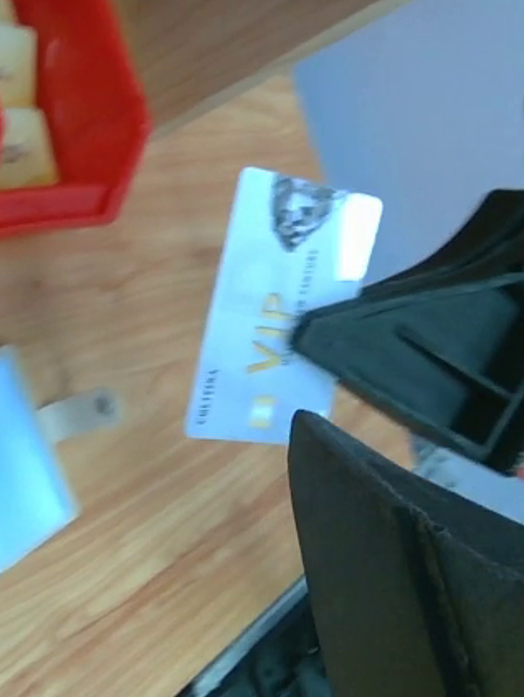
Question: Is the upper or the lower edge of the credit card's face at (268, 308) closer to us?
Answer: Upper.

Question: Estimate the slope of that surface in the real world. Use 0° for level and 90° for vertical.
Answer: 37 deg.

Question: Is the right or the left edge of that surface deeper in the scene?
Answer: Right.

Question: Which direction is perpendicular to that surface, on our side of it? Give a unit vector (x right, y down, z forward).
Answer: [0.47, 0.22, -0.85]

